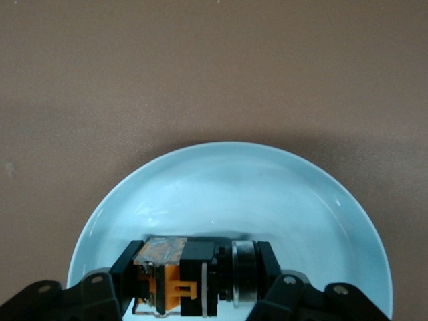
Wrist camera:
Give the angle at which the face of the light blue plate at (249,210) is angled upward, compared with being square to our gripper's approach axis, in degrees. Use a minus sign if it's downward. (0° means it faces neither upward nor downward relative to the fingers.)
0
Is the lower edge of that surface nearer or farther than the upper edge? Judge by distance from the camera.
Farther.
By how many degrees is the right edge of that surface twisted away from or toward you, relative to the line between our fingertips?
1° toward.
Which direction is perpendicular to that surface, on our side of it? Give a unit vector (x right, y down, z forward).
[-0.03, 0.08, -1.00]
